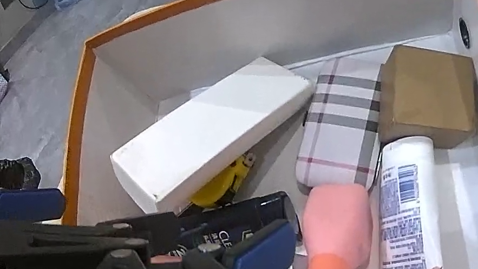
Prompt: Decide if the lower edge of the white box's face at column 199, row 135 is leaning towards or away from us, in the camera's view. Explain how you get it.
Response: Normal (right, down, forward): (-0.09, -0.68, -0.73)
Result: Towards us.

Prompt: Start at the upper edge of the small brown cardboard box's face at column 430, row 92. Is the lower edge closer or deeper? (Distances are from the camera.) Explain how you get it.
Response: Normal (right, down, forward): (-0.23, -0.46, -0.86)
Result: Closer.

